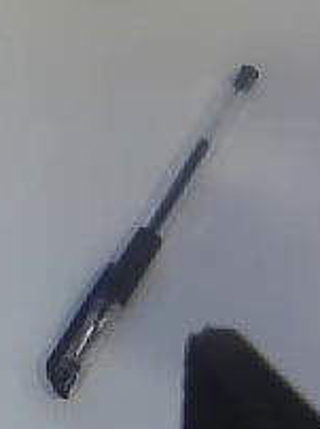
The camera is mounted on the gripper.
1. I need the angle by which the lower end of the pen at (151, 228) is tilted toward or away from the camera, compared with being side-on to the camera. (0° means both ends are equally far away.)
28 degrees toward the camera
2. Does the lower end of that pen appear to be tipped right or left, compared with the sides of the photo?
left
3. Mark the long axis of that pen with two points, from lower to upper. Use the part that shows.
(51, 390) and (252, 67)
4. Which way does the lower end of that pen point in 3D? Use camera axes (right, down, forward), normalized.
x=-0.47, y=0.75, z=-0.47
